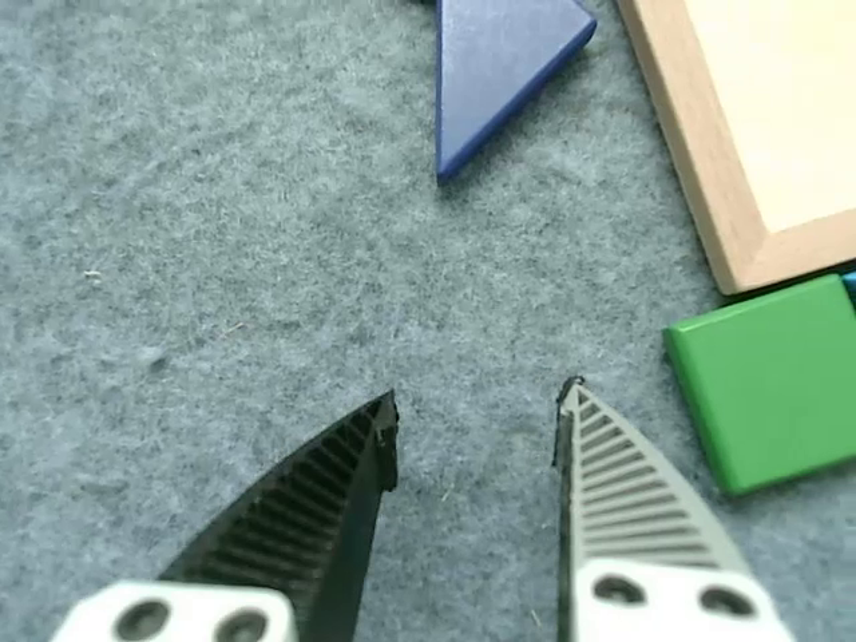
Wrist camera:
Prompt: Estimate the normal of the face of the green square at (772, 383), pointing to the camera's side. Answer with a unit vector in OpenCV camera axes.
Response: (-0.13, -0.09, -0.99)

